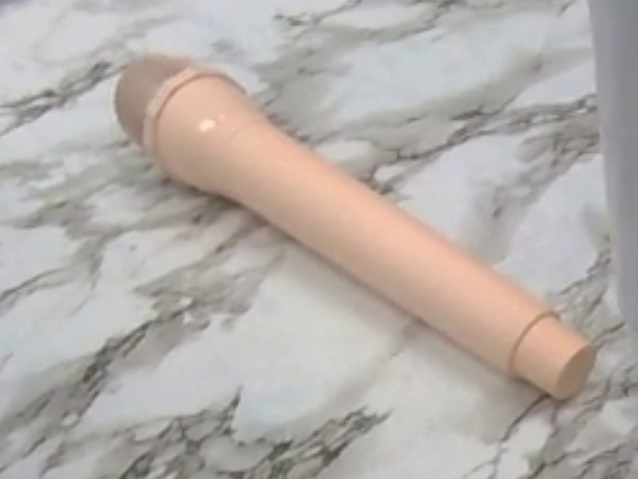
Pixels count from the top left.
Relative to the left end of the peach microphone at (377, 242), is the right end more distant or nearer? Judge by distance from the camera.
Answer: nearer
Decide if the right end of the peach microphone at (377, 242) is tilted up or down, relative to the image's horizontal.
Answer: down
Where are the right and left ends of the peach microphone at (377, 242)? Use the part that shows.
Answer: (587, 378) and (122, 76)
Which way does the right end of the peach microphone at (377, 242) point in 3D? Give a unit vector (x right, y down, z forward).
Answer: x=0.67, y=0.44, z=-0.59
